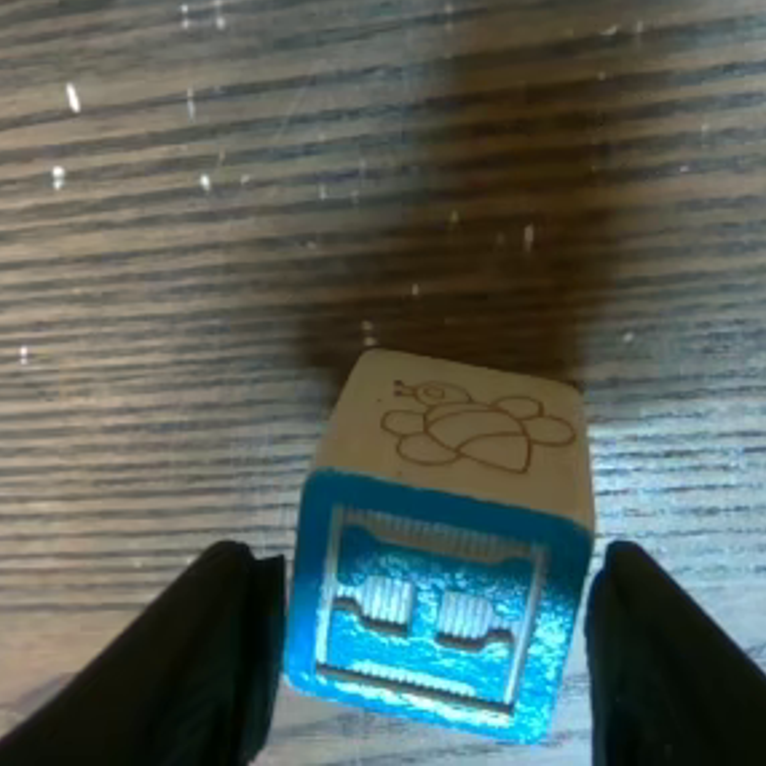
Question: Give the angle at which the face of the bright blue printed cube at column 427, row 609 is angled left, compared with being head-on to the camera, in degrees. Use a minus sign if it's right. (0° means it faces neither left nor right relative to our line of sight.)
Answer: 7

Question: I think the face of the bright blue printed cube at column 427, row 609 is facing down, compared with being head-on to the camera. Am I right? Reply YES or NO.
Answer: YES

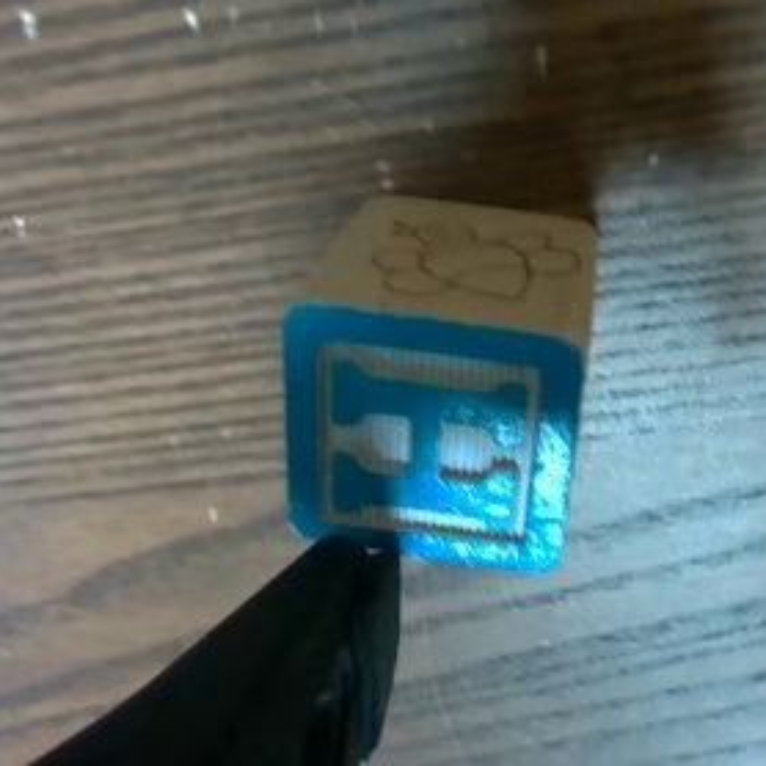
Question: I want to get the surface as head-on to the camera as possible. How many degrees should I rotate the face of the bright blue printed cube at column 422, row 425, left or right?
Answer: Turn it right by 11 deg.

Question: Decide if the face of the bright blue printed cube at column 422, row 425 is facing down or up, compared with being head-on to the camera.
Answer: Down.

